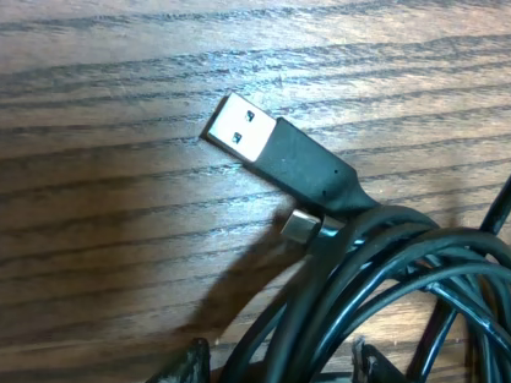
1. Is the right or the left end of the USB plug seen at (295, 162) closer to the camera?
the left end
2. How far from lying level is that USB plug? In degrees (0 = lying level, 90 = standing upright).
2 degrees
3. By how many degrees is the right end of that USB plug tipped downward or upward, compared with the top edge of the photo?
33 degrees downward
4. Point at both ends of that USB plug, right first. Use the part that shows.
(371, 212) and (216, 111)
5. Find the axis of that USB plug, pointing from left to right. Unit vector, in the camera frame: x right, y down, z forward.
x=0.84, y=0.50, z=0.21
